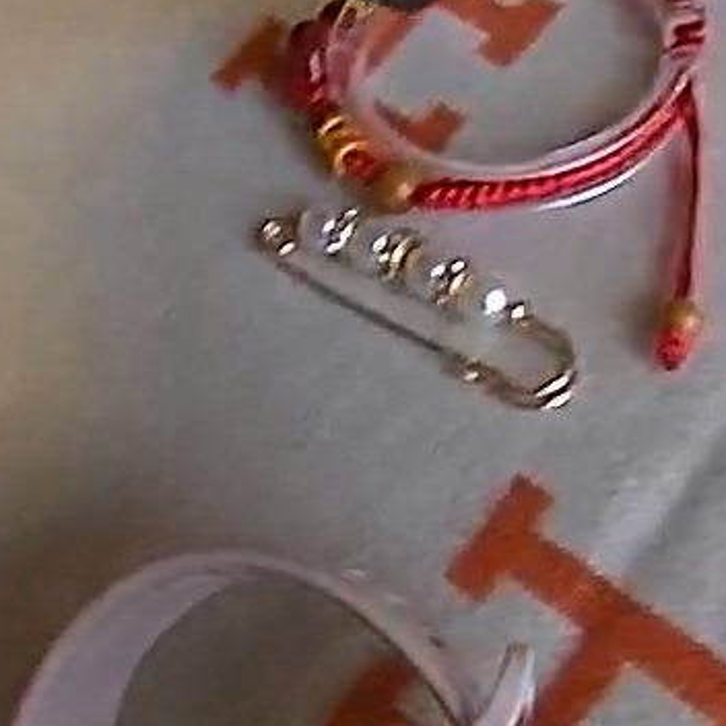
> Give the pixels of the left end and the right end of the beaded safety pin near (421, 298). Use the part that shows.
(266, 209) and (575, 388)
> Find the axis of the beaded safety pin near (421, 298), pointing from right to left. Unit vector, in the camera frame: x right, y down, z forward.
x=-0.75, y=-0.47, z=0.46
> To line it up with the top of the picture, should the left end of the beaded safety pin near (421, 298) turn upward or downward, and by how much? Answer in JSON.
{"turn": "down", "degrees": 30}
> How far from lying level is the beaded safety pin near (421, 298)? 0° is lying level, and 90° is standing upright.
0 deg
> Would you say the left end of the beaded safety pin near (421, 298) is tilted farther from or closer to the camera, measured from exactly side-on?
Farther
